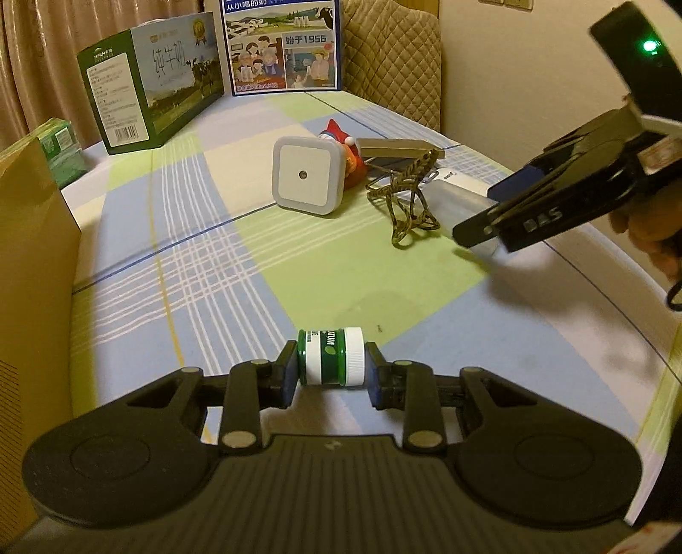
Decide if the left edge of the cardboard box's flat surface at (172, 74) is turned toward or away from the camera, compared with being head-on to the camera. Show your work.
Normal (right, down, forward): x=1.00, y=0.07, z=-0.07
Result: Toward the camera.
